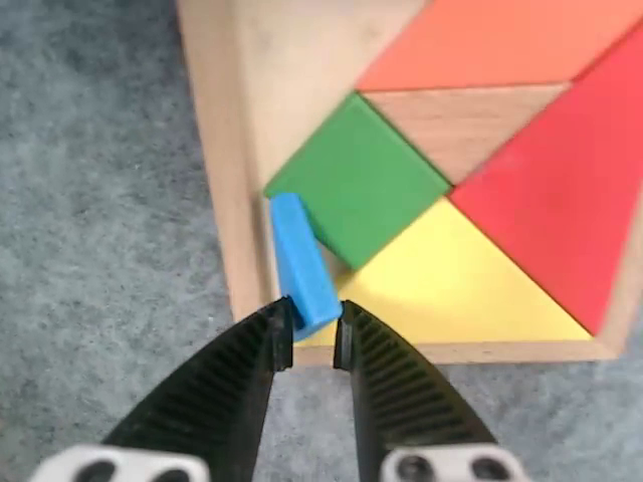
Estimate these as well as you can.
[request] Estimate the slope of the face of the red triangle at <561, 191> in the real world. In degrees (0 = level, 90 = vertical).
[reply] 0°
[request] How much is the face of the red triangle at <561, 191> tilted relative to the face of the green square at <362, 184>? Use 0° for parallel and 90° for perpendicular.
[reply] 3°
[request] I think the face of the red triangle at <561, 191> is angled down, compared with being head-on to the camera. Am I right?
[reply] yes
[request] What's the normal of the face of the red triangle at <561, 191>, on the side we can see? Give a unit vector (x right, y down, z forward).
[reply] [-0.02, 0.46, -0.89]
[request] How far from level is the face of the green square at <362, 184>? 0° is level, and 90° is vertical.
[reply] 2°
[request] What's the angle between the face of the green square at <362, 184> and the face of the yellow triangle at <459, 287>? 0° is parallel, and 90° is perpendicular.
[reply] 1°
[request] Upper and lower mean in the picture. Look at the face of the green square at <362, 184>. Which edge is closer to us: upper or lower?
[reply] the upper edge
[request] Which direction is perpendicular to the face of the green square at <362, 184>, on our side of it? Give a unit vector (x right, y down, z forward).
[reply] [-0.07, 0.46, -0.89]
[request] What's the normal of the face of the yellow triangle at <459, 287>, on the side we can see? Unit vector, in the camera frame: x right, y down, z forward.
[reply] [-0.05, 0.47, -0.88]
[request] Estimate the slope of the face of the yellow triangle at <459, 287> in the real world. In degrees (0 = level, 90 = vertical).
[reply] 1°
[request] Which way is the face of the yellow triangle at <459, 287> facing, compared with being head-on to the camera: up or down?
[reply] down
